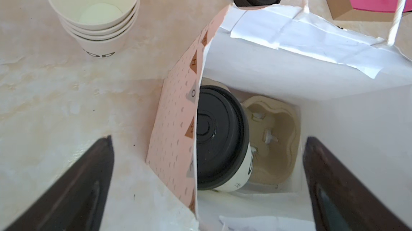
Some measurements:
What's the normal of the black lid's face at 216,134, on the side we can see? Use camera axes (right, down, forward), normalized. x=0.30, y=0.03, z=-0.95
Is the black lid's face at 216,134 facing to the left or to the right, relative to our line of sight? right
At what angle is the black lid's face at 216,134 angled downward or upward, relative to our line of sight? down by 5 degrees
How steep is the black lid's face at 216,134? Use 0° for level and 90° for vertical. 6 degrees
